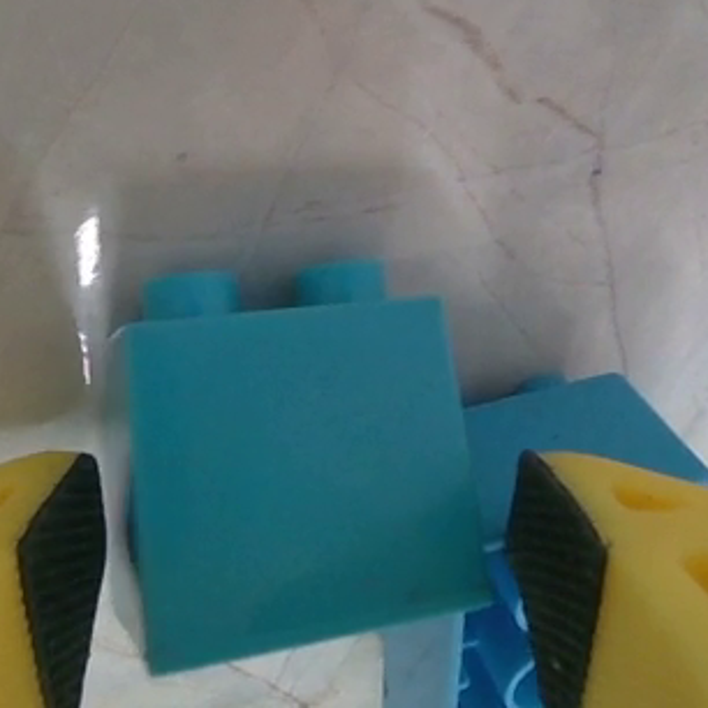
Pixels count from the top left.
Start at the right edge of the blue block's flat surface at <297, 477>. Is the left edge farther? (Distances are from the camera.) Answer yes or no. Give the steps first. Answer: Normal (right, down, forward): x=0.30, y=-0.12, z=-0.95
Result: no
